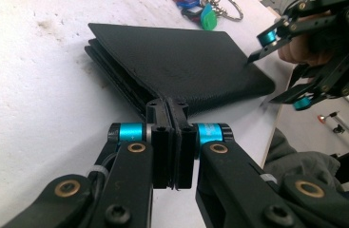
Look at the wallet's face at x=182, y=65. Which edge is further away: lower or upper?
Upper.
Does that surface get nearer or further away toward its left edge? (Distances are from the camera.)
Nearer.
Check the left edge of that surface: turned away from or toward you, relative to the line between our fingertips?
Toward.
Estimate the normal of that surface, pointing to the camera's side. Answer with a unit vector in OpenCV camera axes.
(0.48, -0.58, -0.66)
